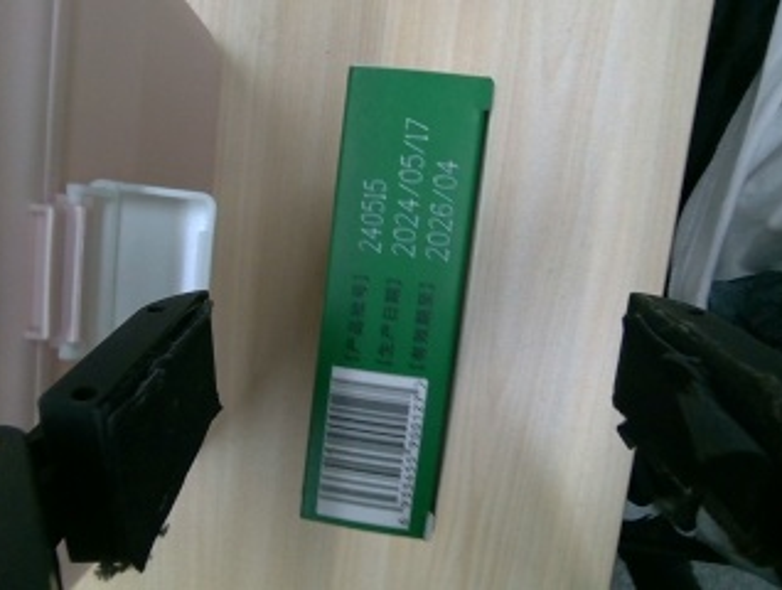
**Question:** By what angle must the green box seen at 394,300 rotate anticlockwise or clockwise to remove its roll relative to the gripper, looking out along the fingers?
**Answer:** turn it 7 degrees anticlockwise

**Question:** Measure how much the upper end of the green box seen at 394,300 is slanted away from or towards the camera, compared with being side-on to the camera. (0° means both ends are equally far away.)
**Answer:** 4 degrees towards

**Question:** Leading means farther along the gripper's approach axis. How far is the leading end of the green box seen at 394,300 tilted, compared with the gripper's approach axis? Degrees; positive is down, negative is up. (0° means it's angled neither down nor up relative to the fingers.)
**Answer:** -75

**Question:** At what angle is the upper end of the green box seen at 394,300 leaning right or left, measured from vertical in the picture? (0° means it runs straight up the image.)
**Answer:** 7 degrees right

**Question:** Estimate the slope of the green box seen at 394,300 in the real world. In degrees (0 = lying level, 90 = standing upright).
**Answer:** 2 degrees

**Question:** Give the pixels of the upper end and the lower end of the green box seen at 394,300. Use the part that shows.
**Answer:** 423,71 and 364,529

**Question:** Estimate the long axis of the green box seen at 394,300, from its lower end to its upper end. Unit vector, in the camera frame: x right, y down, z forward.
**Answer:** (0.13, -0.99, -0.04)

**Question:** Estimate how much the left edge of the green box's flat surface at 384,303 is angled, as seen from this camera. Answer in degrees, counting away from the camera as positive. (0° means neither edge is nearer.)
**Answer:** 2

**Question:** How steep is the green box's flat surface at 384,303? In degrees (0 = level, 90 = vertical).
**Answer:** 2 degrees

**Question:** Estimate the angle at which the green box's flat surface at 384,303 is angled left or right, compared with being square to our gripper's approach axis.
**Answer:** 4 degrees left

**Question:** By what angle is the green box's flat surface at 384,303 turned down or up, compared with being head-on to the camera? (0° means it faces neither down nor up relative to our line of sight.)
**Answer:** 4 degrees down

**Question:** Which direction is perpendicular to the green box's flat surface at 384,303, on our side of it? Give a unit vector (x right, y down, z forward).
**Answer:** (-0.03, 0.05, -1.00)

